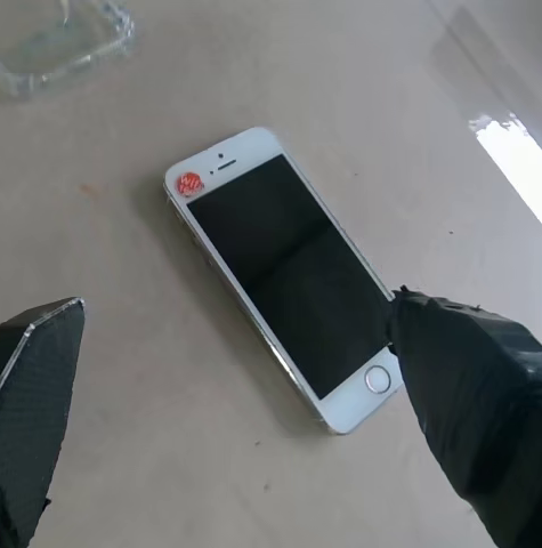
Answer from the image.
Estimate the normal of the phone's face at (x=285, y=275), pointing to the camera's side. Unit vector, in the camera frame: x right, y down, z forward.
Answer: [0.38, -0.29, -0.88]
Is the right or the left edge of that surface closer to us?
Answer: left
